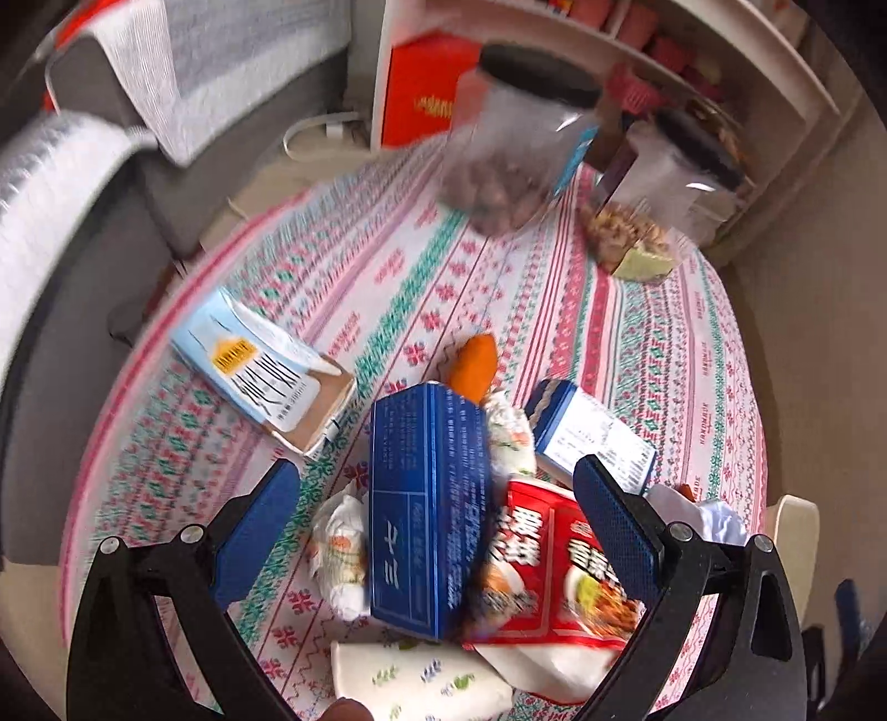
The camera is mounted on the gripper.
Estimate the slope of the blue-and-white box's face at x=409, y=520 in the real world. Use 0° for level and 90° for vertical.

41°

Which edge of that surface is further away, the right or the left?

left

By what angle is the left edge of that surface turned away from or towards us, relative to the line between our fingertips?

away by 32°

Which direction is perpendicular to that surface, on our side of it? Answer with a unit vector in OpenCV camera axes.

[-0.51, -0.34, -0.79]

